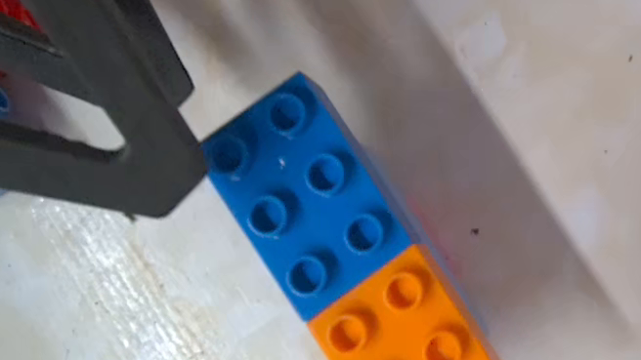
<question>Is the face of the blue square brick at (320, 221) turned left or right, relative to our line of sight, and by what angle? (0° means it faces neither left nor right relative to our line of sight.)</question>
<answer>left by 13 degrees</answer>
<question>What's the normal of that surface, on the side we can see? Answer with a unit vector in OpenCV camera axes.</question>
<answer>[-0.23, -0.11, -0.97]</answer>
